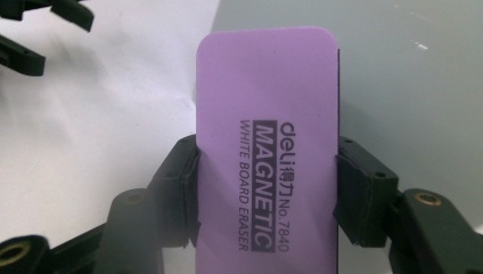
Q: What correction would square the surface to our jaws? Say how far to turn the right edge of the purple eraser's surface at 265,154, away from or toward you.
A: turn it 7° away from me
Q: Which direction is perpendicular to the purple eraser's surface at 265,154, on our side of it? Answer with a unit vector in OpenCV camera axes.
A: x=-0.12, y=-0.05, z=-0.99
